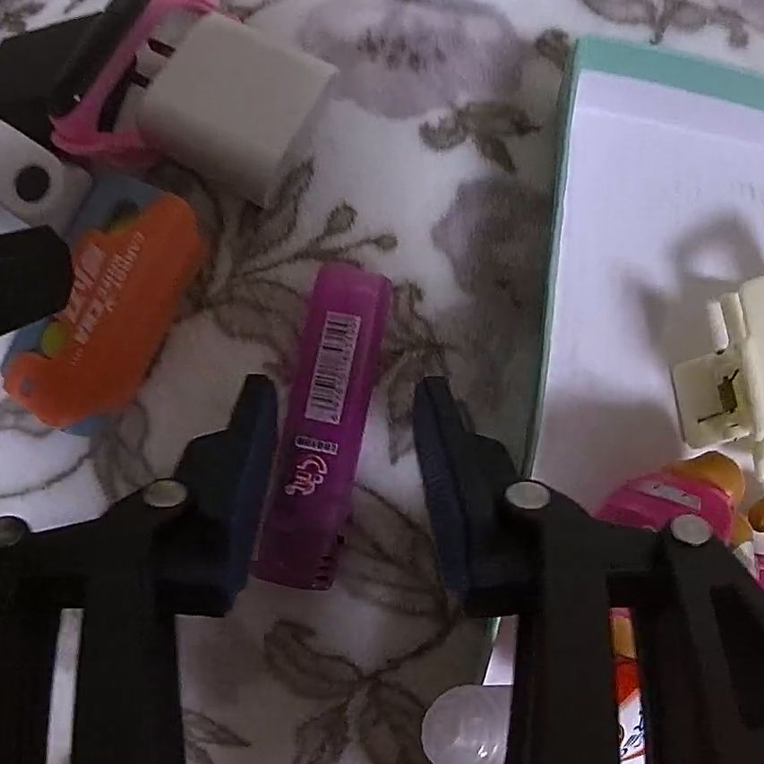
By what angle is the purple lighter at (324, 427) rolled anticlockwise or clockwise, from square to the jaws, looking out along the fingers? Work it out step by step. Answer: Ends: upper (357, 266); lower (289, 586)
Axis, lower to upper (right, down, forward): (0.18, -0.98, 0.11)
Fingers: (-0.07, -0.48, 0.87)
Result: 14° clockwise
